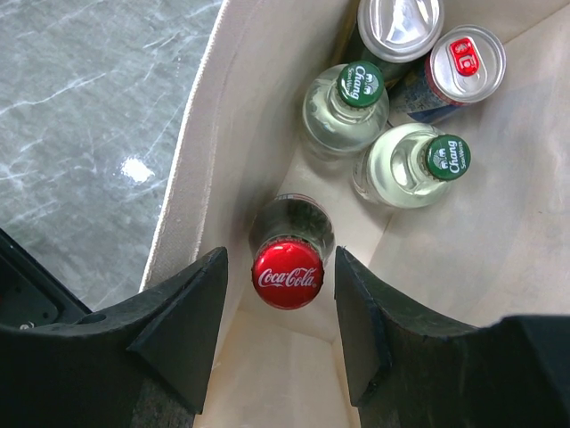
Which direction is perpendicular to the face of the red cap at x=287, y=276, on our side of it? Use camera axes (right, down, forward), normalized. (-0.02, 0.04, -1.00)
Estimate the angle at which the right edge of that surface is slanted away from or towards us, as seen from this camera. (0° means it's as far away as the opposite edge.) 1° towards us.
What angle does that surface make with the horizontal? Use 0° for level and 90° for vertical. 1°.
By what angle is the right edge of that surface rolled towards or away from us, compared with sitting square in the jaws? 1° away from us.
